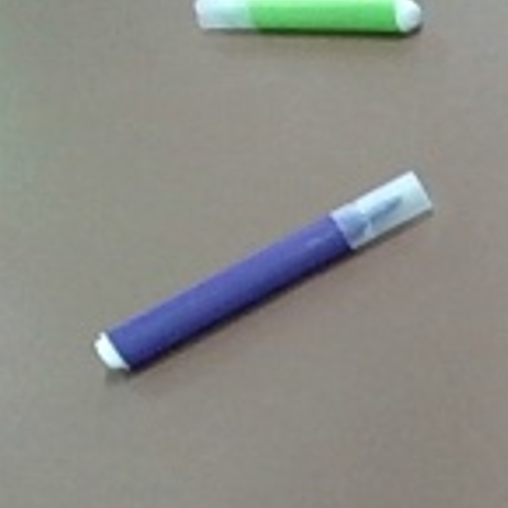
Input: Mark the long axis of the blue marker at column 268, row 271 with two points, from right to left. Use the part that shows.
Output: column 423, row 188 and column 102, row 359
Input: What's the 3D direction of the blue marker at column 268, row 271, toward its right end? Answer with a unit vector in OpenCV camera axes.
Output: (0.86, -0.51, -0.03)
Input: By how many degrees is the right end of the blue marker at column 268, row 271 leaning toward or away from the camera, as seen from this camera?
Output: 2° toward
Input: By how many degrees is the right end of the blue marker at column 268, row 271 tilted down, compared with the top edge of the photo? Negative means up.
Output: -28
